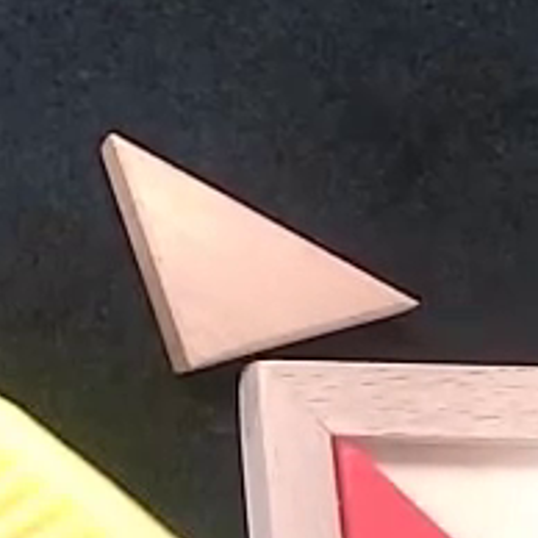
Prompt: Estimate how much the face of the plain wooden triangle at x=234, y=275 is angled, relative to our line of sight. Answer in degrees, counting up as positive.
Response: 14

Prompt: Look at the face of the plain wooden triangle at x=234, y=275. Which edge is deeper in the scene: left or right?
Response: right

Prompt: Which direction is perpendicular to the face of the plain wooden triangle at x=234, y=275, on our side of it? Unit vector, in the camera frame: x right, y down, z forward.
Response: (0.31, -0.24, -0.92)

